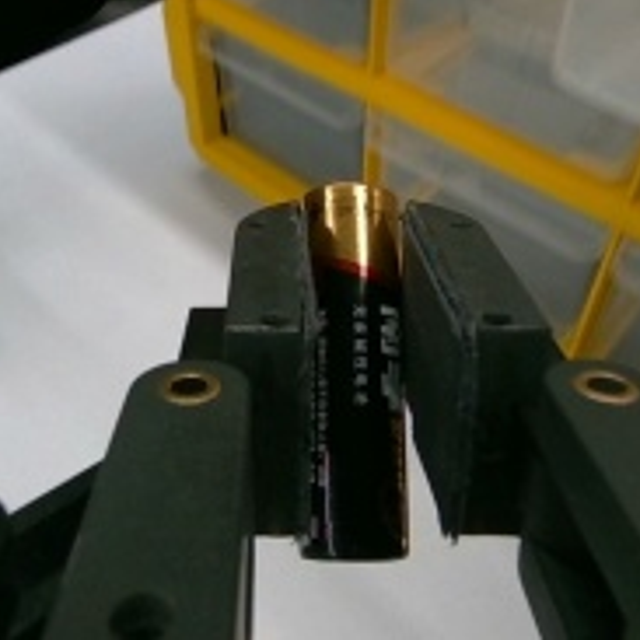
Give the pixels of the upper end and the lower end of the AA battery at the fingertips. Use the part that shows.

350,183 and 365,558

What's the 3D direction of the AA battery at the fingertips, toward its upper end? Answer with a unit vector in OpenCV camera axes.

[-0.02, -0.96, 0.29]

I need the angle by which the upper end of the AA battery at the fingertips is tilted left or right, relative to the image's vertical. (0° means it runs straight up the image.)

2 degrees left

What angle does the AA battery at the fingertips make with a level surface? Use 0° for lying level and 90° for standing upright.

23 degrees

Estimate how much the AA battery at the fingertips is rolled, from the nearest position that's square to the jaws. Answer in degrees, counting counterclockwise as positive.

0

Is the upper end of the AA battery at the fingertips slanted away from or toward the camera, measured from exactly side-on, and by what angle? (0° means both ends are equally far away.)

15 degrees away from the camera

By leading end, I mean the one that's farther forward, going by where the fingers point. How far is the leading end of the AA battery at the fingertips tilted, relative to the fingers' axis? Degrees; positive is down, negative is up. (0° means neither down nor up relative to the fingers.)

-47

